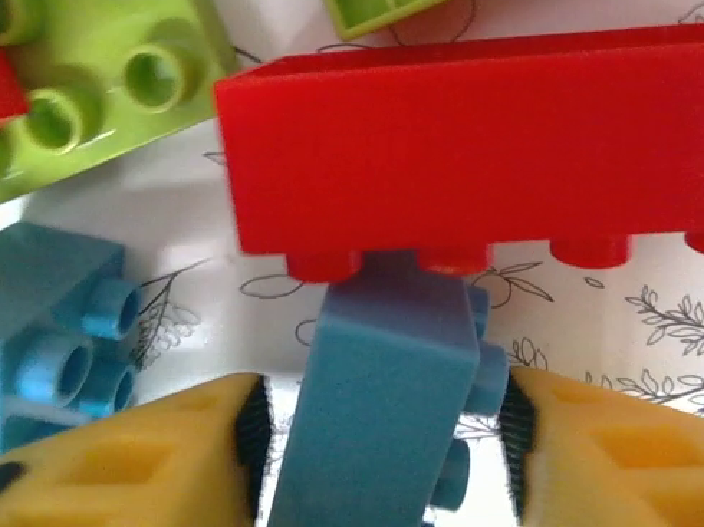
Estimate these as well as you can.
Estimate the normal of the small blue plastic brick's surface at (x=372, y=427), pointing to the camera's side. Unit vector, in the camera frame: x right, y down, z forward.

(-0.13, 0.37, -0.92)

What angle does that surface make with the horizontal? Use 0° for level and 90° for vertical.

3°

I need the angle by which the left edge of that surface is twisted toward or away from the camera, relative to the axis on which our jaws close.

away by 5°

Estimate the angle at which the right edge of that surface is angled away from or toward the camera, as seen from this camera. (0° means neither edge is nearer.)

toward by 7°

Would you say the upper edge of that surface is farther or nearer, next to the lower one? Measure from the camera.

nearer

